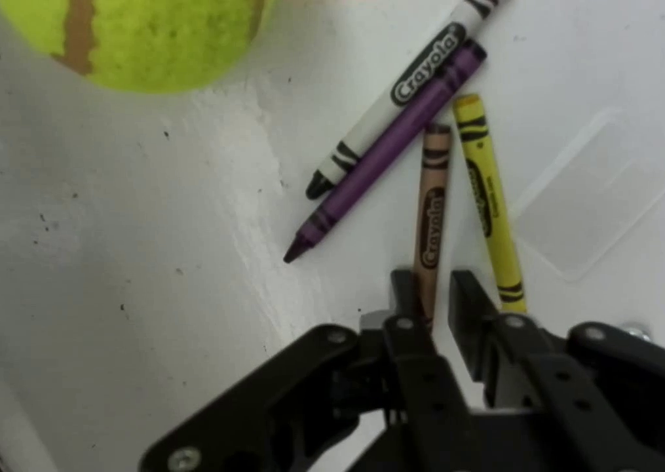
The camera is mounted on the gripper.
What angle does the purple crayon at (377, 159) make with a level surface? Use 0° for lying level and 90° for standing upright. 0°
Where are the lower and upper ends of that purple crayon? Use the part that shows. (286, 262) and (479, 44)
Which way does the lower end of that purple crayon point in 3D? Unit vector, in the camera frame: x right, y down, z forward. (-0.65, 0.72, 0.24)
